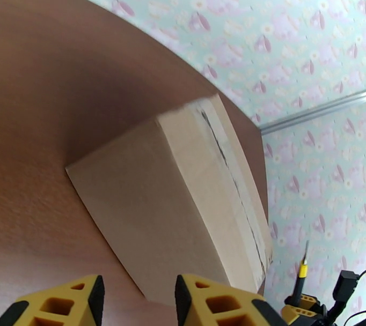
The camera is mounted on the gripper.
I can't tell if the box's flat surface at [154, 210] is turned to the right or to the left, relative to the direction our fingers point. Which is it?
left
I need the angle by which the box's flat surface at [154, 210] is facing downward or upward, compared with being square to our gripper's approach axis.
5 degrees down
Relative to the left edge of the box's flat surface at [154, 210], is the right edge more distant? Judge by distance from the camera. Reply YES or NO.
NO
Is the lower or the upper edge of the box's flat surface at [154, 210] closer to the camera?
upper
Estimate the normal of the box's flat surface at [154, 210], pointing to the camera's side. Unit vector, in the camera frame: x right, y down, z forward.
(-0.45, 0.41, -0.79)
